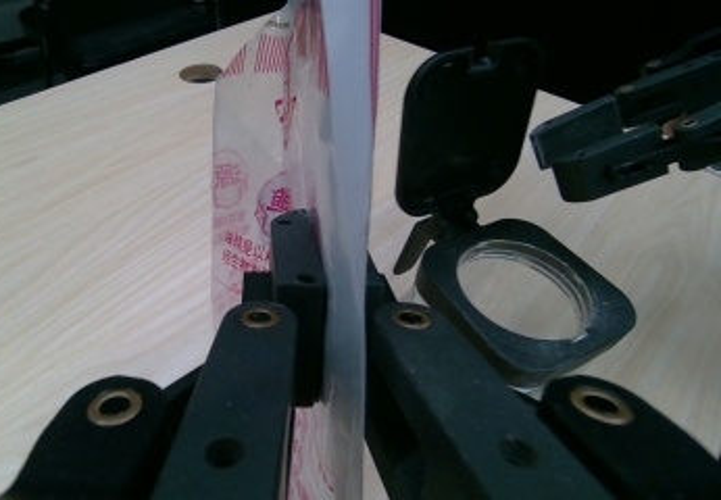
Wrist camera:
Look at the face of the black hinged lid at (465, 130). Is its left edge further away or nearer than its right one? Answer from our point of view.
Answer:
Nearer
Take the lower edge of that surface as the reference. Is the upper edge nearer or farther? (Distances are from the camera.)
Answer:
Nearer
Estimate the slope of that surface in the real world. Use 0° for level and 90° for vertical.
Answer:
80 deg
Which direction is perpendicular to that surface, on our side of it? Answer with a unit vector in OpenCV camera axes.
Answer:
(0.54, 0.54, -0.65)
